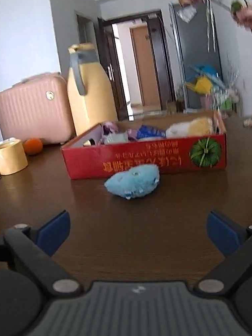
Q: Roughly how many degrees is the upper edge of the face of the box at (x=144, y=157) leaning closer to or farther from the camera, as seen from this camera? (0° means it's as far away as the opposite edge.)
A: 24° closer
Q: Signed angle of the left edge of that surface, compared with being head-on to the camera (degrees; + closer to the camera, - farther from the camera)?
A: -11
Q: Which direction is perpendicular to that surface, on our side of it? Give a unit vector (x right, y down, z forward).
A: (-0.25, 0.44, -0.86)
